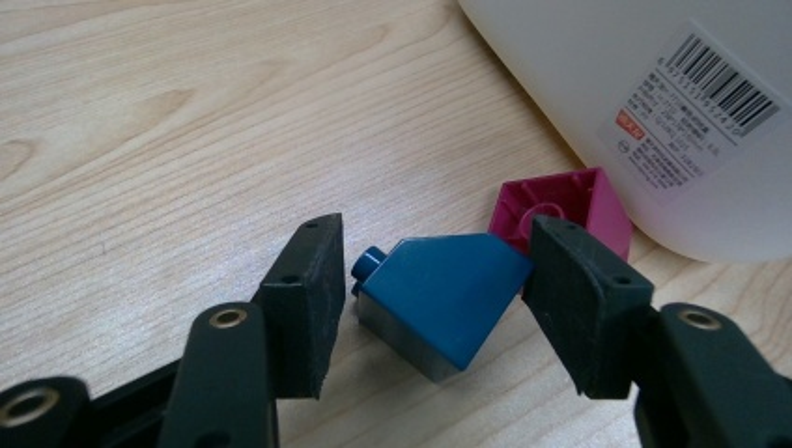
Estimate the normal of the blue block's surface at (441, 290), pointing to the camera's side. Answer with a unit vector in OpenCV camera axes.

(0.13, -0.53, -0.84)

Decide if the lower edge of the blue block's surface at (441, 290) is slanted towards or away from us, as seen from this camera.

towards us

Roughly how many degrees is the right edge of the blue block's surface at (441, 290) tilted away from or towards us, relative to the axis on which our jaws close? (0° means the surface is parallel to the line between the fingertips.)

8 deg away from us

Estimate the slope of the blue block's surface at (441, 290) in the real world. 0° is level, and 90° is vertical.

7 deg

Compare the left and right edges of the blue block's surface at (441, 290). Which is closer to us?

the left edge

